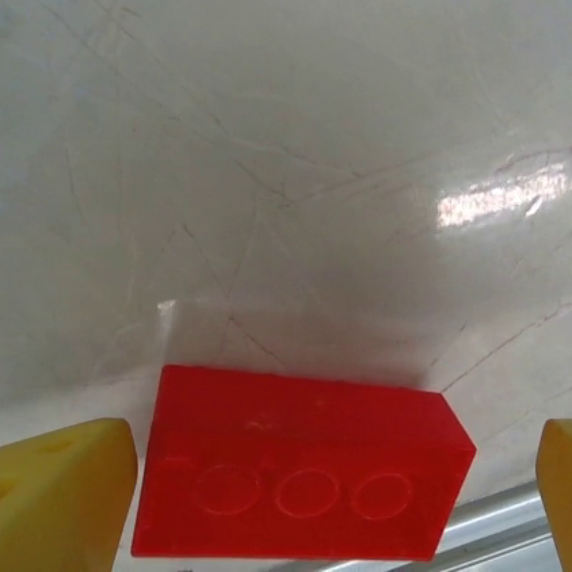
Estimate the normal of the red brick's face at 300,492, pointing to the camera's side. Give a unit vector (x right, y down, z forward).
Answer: [0.13, 0.36, -0.92]
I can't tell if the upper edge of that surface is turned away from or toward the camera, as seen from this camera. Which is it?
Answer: Toward.
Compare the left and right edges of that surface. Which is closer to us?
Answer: The left edge.
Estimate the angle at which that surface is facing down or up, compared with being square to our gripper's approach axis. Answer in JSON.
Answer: {"direction": "up", "degrees": 8}
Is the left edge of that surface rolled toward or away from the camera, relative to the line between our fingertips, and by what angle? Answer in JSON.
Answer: {"direction": "toward", "degrees": 12}
